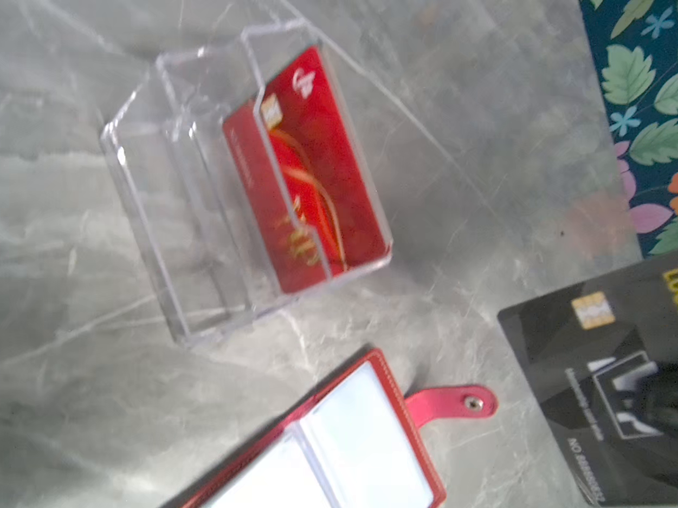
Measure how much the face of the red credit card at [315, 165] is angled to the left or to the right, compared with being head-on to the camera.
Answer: 27 degrees left
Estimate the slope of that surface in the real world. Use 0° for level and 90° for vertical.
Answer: 69 degrees
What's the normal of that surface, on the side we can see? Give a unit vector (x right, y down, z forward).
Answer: x=-0.40, y=0.13, z=-0.91
